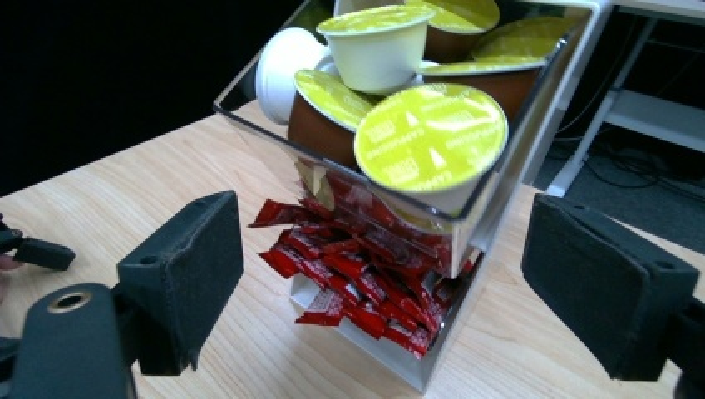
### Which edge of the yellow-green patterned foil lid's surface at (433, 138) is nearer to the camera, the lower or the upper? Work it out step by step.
Normal (right, down, forward): x=-0.27, y=-0.56, z=-0.79
Result: lower

